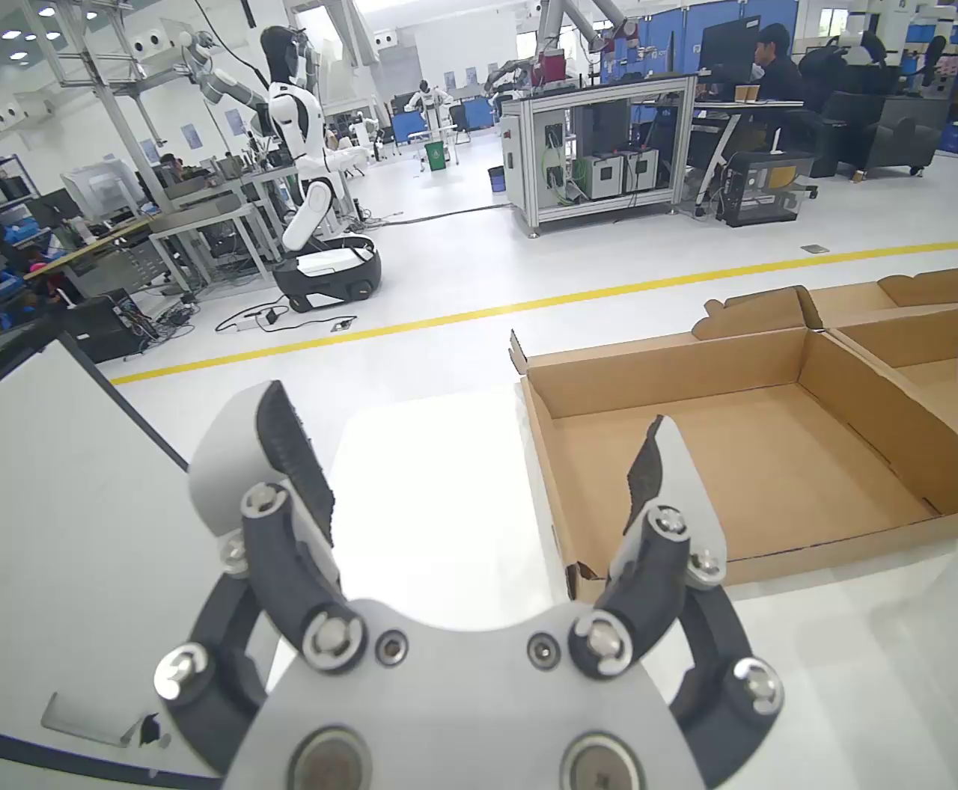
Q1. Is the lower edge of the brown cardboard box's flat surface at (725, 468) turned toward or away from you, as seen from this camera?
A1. Toward

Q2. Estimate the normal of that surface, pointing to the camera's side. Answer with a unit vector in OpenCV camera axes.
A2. (-0.16, -0.77, -0.62)

